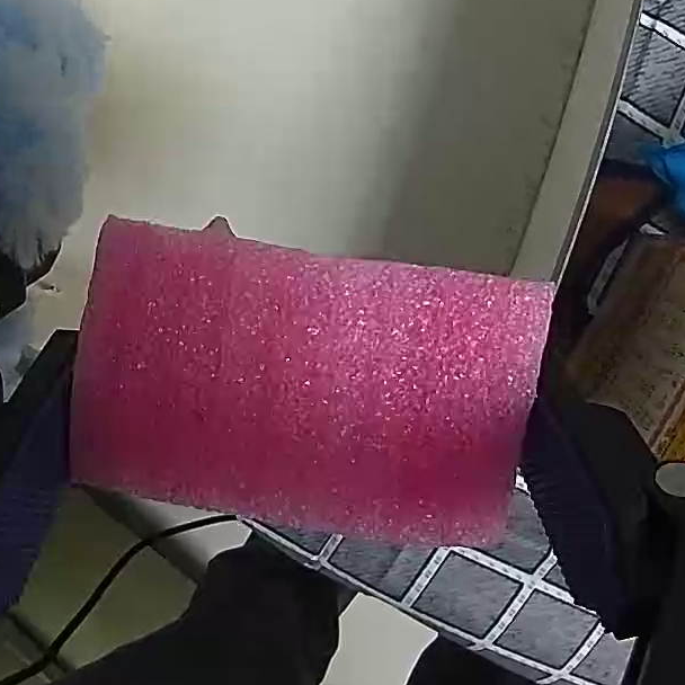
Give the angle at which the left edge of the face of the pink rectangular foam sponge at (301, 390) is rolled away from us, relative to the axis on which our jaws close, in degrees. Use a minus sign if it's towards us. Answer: 4
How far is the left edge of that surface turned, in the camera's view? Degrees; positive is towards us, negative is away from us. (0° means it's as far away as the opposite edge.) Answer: -4
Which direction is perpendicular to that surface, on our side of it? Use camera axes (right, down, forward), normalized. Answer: [0.00, 0.03, -1.00]
